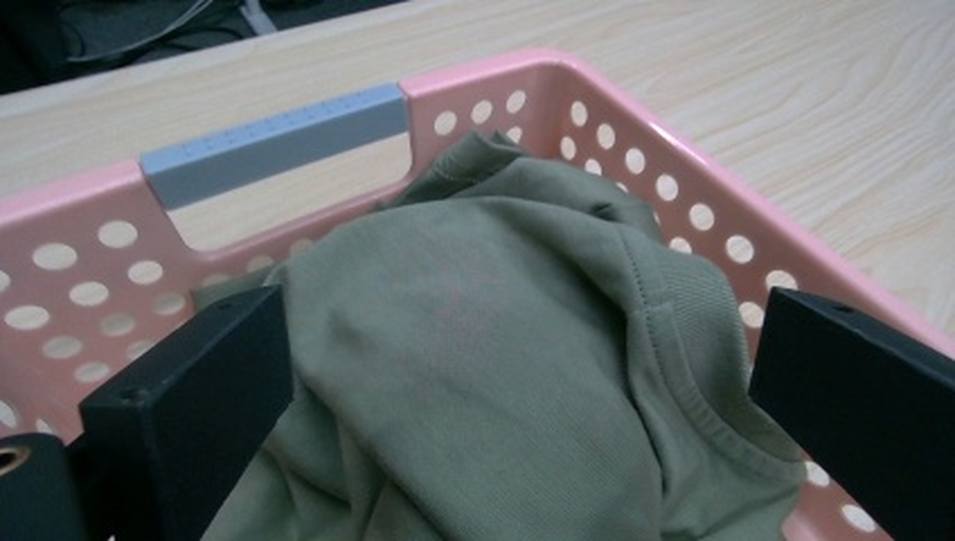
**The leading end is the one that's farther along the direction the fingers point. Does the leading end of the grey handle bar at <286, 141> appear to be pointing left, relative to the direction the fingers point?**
no

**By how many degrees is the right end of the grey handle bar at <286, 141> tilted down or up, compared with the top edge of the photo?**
up by 18 degrees

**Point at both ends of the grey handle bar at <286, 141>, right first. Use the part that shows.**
<406, 102> and <150, 186>

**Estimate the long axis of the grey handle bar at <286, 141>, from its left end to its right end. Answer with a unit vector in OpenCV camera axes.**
(0.84, -0.41, 0.35)

